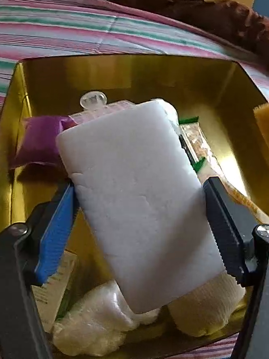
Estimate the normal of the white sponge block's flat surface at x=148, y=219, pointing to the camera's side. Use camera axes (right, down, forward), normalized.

(0.12, -0.14, -0.98)

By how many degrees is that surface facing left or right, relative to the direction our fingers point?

9° right

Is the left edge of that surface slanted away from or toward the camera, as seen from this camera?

Toward the camera

